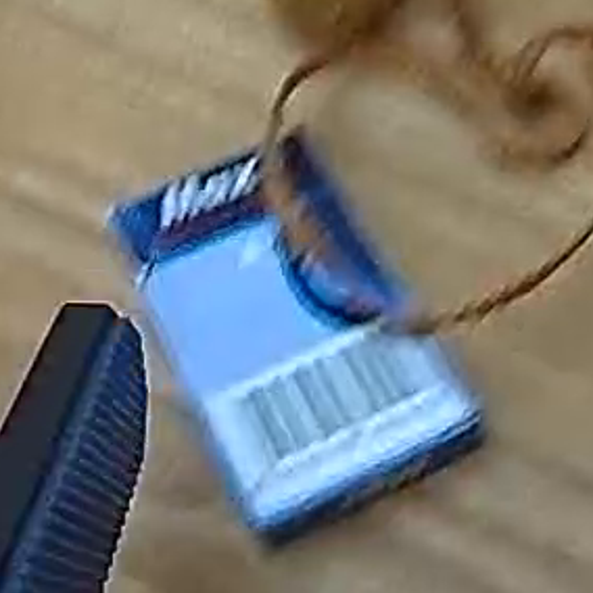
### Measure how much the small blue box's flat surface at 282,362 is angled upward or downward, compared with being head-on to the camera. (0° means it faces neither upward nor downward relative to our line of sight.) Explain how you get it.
Normal (right, down, forward): x=-0.16, y=-0.50, z=-0.85
Result: 28° up

